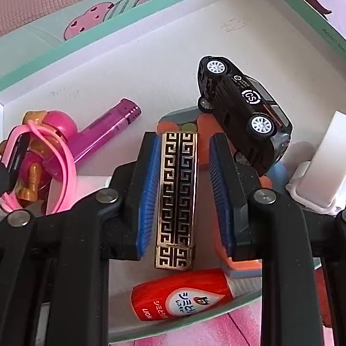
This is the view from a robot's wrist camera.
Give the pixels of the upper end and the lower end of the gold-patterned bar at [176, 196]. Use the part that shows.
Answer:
[182, 122] and [170, 270]
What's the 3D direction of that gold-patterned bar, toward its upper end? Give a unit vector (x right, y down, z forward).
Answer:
x=0.08, y=-1.00, z=-0.05
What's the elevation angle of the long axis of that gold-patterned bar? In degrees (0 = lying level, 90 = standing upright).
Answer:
20°
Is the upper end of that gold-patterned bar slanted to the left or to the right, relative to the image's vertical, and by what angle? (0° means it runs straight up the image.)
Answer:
4° right
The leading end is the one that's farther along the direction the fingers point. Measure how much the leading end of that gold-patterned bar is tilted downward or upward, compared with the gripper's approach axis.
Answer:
57° up
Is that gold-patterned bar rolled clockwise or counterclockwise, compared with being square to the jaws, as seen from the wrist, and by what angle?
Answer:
5° CW
